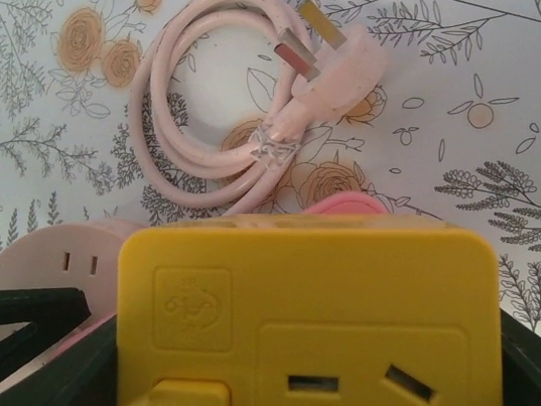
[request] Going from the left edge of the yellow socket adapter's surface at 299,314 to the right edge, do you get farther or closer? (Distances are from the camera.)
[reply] closer
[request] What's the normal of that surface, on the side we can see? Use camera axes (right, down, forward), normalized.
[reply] (-0.24, 0.04, -0.97)
